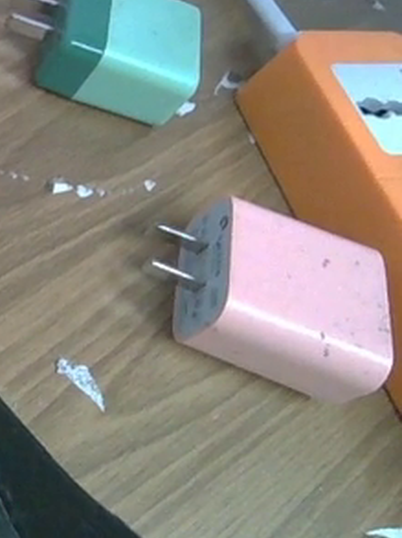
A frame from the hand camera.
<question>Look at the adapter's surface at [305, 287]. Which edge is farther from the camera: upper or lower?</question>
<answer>upper</answer>
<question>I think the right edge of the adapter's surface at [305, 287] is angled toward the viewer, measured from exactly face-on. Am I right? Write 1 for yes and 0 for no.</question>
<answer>0</answer>
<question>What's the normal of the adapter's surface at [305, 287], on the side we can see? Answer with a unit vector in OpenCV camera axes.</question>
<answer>x=0.51, y=-0.40, z=-0.76</answer>
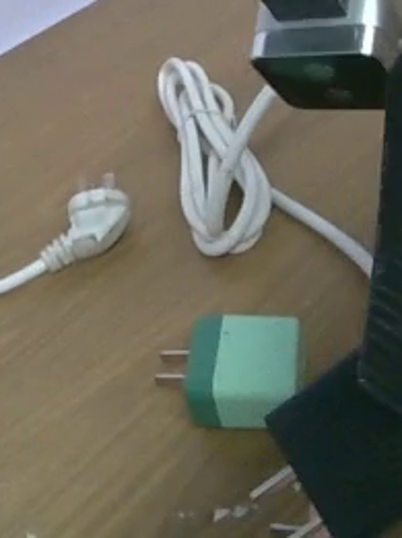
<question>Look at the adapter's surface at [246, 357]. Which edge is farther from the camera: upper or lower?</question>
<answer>upper</answer>
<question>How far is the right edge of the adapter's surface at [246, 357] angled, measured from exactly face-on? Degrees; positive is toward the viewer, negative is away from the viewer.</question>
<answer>11</answer>
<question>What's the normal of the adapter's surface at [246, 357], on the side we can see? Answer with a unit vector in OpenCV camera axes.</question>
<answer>x=-0.19, y=-0.68, z=-0.70</answer>
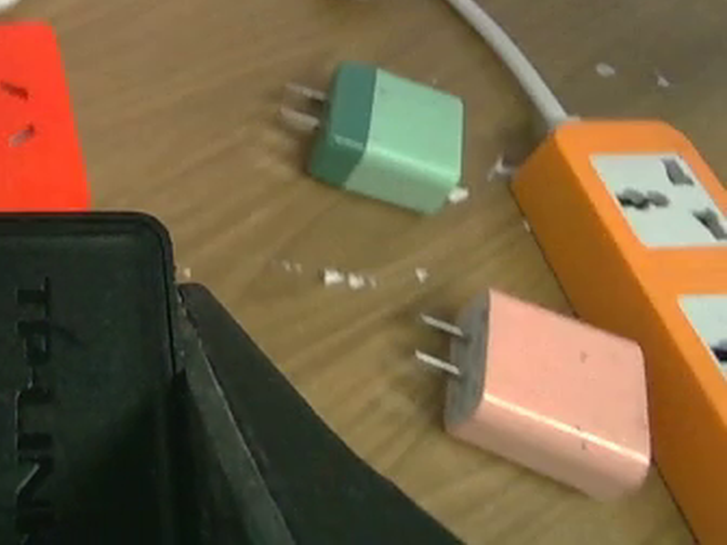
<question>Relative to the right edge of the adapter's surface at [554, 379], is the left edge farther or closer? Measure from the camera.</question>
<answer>closer</answer>
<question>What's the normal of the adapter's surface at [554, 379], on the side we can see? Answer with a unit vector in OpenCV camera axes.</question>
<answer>x=0.33, y=-0.45, z=-0.83</answer>
